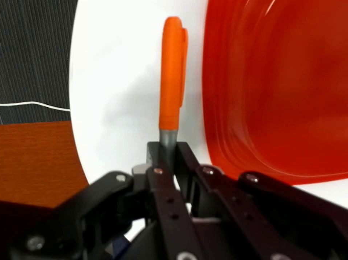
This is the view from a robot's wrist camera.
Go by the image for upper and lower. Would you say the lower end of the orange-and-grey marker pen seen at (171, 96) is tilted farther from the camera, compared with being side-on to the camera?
Yes

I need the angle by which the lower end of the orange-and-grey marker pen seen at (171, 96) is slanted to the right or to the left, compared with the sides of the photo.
4° left

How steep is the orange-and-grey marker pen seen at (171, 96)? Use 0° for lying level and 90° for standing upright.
12°

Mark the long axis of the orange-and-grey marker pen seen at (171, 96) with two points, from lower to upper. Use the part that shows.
(167, 169) and (176, 16)

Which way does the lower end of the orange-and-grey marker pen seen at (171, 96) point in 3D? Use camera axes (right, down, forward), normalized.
[-0.06, 0.96, 0.26]

